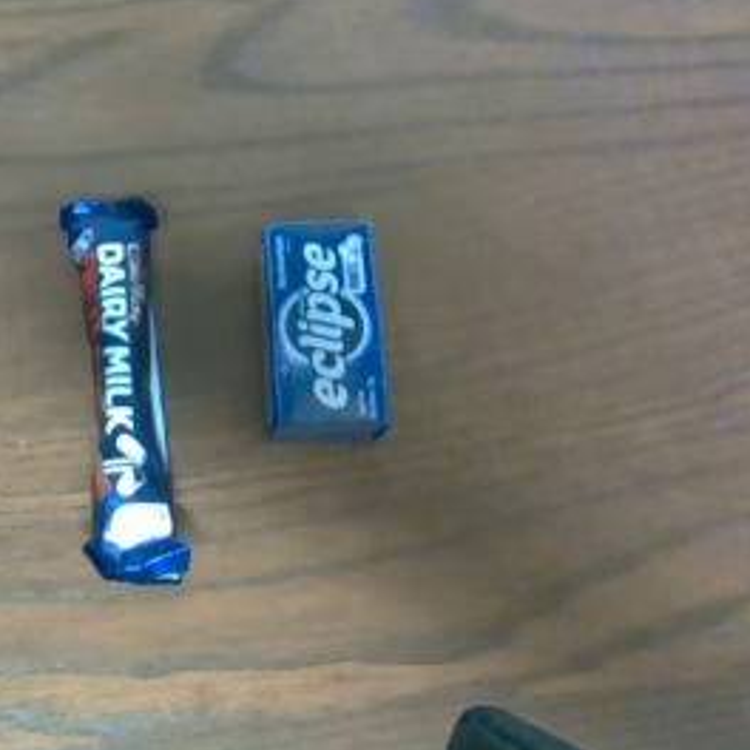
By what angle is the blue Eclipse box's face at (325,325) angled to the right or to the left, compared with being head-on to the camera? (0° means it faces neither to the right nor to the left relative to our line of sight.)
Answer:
12° to the right
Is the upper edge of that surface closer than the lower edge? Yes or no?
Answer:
no
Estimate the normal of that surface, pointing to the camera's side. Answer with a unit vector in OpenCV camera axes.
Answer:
x=0.24, y=-0.34, z=-0.91
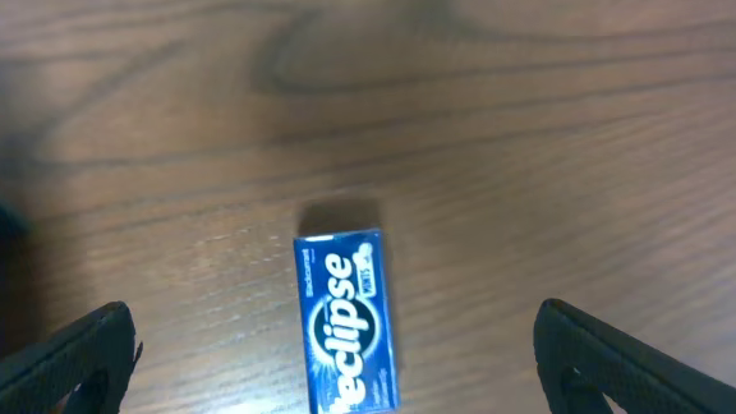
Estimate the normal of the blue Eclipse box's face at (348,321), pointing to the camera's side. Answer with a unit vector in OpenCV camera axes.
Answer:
x=0.09, y=-0.05, z=-0.99
